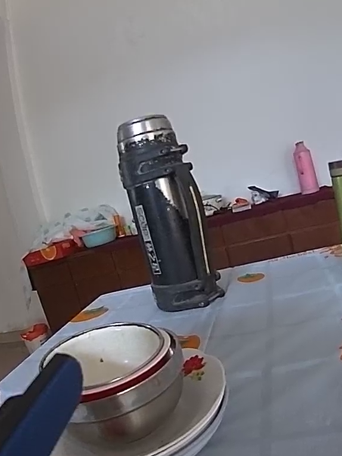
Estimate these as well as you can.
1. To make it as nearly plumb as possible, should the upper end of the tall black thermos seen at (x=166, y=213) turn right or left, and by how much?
turn it 1 degree left
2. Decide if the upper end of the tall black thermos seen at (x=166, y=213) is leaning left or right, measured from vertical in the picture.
left
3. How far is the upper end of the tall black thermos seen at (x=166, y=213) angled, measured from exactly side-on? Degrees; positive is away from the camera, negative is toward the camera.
-2
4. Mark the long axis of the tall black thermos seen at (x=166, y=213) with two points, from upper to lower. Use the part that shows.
(x=144, y=116) and (x=191, y=310)
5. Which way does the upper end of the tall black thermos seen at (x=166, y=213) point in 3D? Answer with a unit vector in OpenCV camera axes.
[-0.24, -0.97, -0.08]
